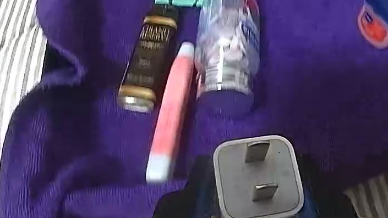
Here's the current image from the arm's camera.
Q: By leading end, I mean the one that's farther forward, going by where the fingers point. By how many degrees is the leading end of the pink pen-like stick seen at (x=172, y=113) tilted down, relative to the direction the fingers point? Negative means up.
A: -39
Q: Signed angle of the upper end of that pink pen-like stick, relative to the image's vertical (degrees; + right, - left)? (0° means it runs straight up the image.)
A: 14
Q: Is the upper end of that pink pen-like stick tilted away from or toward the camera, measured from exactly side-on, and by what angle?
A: 28 degrees away from the camera
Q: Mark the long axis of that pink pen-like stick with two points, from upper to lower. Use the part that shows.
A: (x=190, y=42) and (x=156, y=184)
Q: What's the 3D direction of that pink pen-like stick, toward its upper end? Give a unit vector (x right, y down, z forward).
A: x=0.18, y=-0.86, z=0.48
